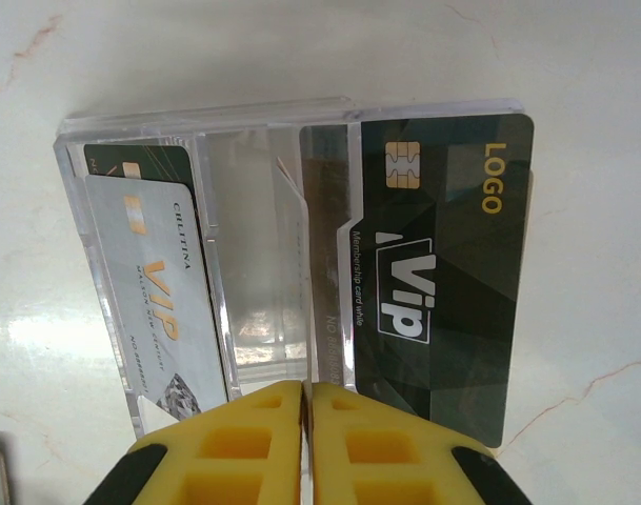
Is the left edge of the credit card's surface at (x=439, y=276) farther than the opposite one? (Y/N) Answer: Y
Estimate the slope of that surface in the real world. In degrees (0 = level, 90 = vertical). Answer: 34 degrees
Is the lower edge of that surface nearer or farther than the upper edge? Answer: Farther
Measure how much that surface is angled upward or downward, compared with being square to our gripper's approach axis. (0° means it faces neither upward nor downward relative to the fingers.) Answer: Upward by 3 degrees
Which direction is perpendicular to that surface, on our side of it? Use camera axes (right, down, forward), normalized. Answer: x=-0.42, y=0.36, z=-0.83
